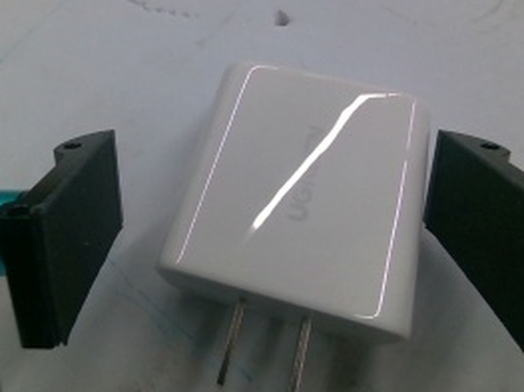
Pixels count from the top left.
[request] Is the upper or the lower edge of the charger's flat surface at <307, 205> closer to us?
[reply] Lower
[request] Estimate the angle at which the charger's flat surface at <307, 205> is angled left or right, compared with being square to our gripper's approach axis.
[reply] 2 degrees left
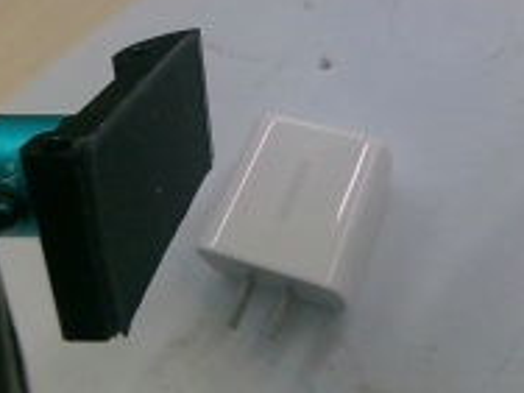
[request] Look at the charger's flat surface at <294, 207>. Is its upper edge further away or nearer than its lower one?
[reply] Further away
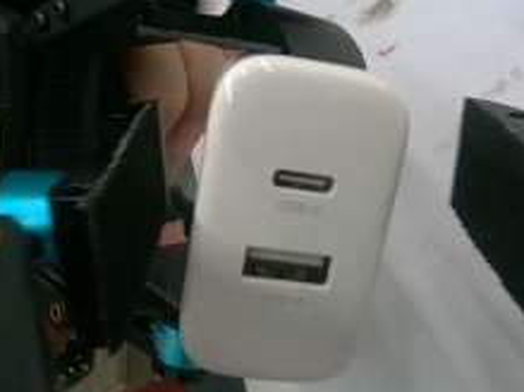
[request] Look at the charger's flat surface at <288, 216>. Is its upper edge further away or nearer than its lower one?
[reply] Nearer
